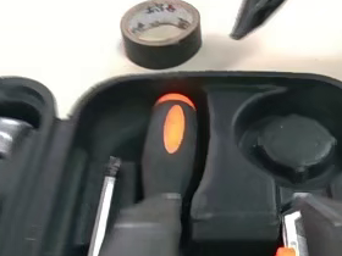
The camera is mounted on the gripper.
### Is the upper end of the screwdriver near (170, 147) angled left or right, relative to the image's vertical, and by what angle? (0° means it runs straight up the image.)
9° right.

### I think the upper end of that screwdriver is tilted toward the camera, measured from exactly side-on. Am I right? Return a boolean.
False

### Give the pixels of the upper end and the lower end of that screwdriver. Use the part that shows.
(178, 94) and (162, 199)

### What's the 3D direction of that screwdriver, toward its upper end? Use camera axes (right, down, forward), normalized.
x=0.11, y=-0.72, z=0.69

